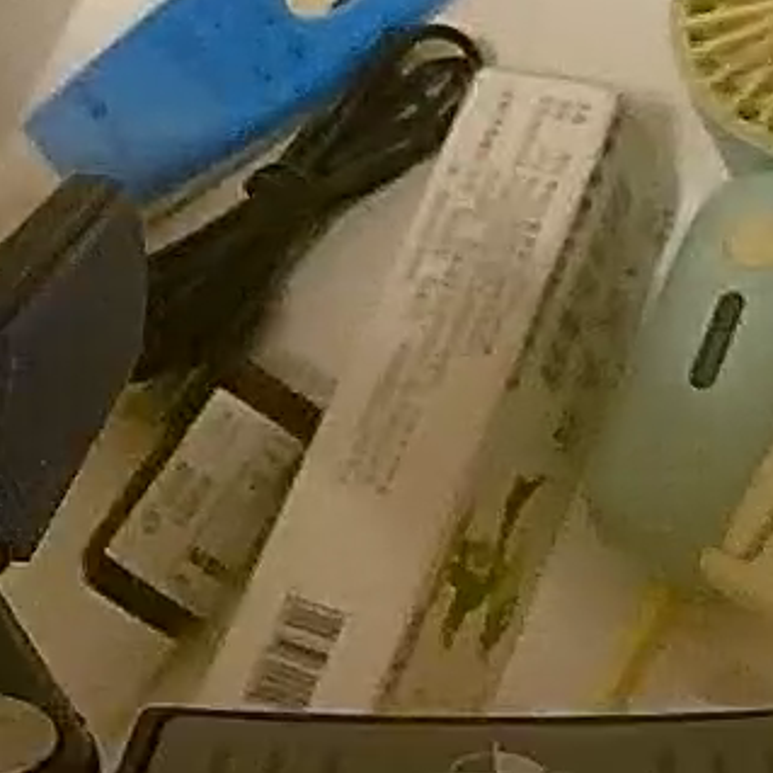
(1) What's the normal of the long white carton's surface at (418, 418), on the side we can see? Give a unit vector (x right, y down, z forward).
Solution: (-0.35, -0.40, -0.85)
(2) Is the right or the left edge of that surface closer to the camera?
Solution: the right edge
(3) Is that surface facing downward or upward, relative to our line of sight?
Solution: upward
